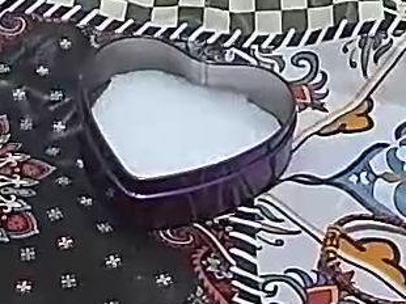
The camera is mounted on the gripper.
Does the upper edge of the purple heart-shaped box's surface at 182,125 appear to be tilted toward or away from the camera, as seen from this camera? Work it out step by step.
Normal (right, down, forward): (0.07, -0.63, -0.77)
Result: away from the camera
